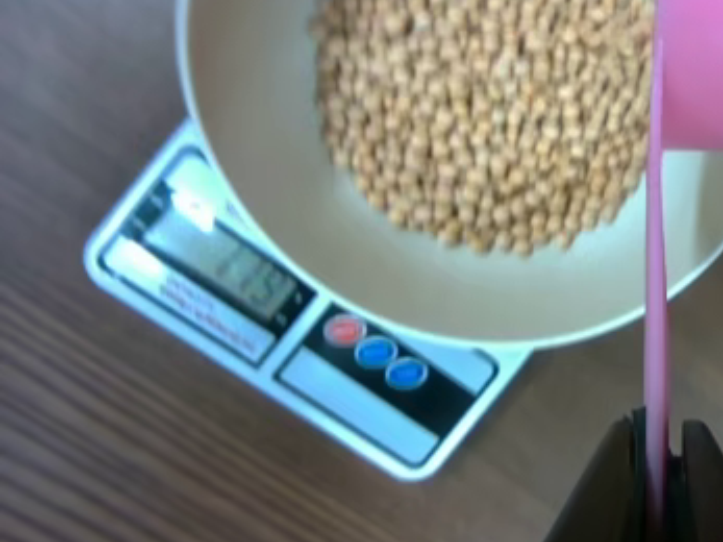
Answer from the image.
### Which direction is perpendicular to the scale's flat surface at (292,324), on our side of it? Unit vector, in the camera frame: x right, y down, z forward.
(-0.23, 0.21, -0.95)

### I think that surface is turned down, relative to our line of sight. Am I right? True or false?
true

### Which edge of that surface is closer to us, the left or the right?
right

